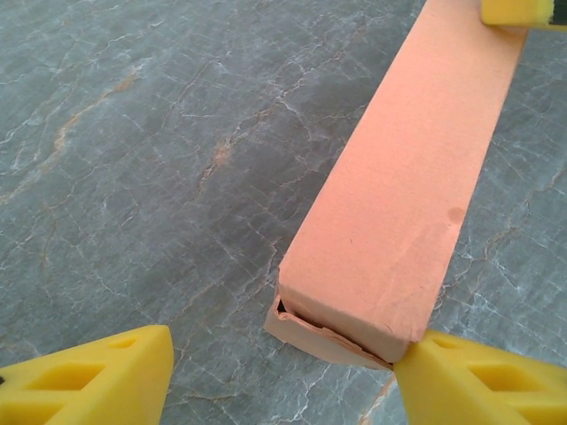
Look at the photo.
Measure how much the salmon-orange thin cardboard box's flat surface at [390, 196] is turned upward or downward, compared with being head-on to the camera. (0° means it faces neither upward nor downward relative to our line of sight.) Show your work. Normal (right, down, forward): (-0.02, -0.46, -0.89)
Result: upward by 31 degrees
